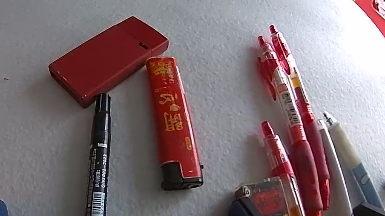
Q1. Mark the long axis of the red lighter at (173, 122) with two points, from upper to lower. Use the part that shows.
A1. (159, 56) and (184, 189)

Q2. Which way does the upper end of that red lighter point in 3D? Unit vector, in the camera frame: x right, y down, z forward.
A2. x=-0.20, y=-0.83, z=0.52

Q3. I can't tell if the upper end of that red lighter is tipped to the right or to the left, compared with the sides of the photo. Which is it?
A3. To the left

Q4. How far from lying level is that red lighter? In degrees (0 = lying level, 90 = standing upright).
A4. 1°

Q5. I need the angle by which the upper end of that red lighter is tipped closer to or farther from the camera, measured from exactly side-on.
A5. 31° farther from the camera

